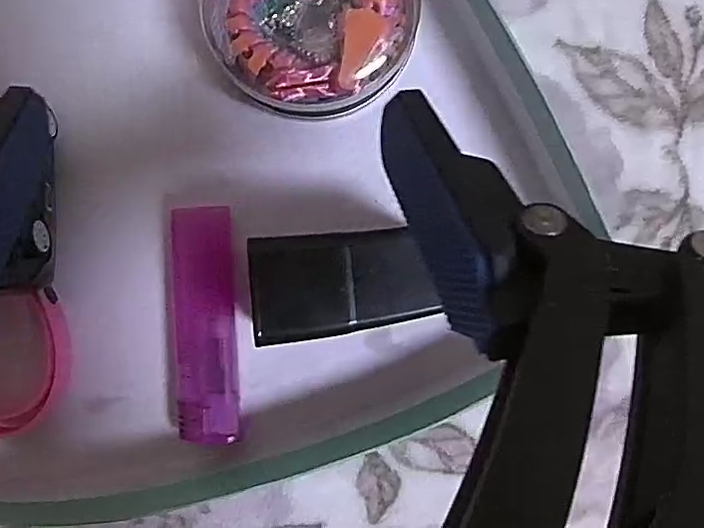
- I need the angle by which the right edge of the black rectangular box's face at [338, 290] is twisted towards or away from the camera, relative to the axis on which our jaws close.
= towards the camera by 5 deg
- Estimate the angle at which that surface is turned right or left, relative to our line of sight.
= right by 7 deg
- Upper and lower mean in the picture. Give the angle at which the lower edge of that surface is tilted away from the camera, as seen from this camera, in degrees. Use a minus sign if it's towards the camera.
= 3
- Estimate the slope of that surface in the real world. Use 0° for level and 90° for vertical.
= 5 deg
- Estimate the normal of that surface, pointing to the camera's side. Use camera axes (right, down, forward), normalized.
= x=0.14, y=0.01, z=-0.99
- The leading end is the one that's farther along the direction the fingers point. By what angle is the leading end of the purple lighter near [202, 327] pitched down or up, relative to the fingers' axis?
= up by 44 deg
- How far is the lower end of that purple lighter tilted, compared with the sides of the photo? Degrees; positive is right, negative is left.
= 2
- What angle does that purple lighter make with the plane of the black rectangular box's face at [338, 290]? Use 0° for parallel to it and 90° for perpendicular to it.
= 1 deg
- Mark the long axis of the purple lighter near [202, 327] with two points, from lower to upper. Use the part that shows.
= [206, 447] and [198, 205]
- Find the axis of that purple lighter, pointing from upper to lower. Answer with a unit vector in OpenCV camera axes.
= x=0.09, y=1.00, z=0.01
